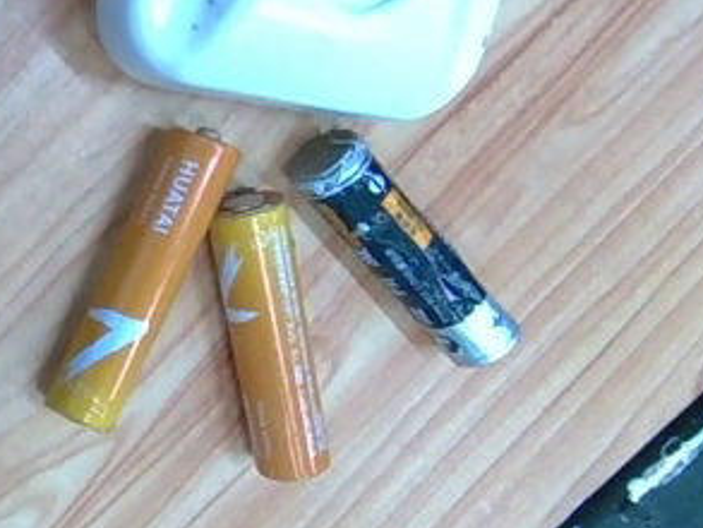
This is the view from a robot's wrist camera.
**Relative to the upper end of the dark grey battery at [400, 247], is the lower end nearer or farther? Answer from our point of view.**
Farther

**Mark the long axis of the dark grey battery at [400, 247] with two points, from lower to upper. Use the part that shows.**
[497, 359] and [308, 142]

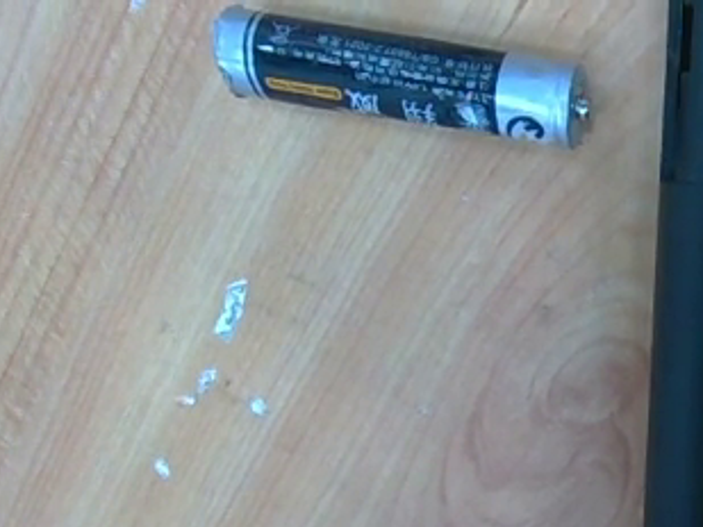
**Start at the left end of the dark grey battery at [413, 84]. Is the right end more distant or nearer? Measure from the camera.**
Nearer

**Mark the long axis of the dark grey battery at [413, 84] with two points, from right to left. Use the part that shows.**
[587, 105] and [217, 60]

